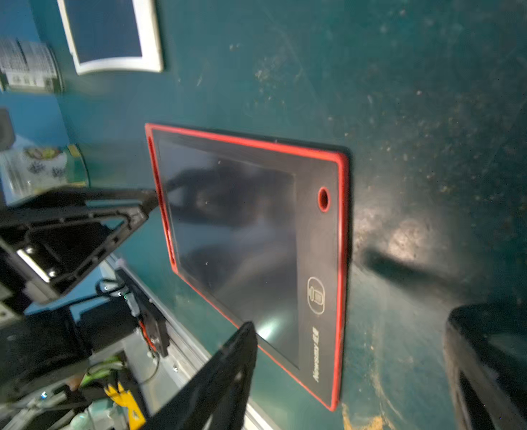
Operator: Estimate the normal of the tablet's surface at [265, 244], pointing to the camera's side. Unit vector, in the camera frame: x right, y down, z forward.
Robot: (-0.79, 0.26, -0.56)
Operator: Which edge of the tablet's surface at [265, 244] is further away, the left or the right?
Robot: Left.
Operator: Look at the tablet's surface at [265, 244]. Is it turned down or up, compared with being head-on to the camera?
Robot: Down.
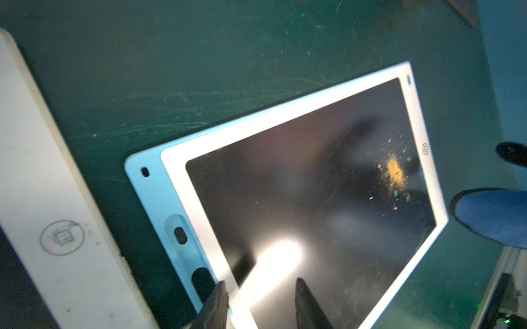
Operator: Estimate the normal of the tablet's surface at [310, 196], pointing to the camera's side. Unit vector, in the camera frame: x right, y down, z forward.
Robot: (0.46, -0.09, -0.88)
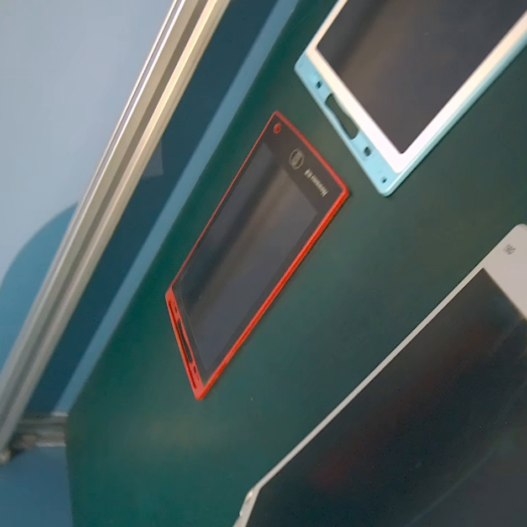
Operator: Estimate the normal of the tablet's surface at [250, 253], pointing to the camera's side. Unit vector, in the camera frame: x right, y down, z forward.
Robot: (-0.78, -0.28, -0.56)
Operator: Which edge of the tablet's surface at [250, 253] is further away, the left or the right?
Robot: Left.
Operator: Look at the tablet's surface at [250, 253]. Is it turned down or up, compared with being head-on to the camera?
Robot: Up.
